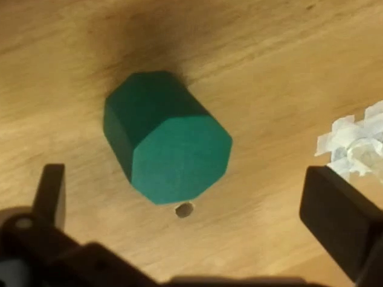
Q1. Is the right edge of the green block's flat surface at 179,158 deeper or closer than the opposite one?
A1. Deeper.

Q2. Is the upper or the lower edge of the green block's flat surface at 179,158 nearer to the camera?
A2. The upper edge.

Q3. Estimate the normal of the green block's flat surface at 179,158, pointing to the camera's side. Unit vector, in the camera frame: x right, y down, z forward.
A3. [0.40, 0.51, -0.76]

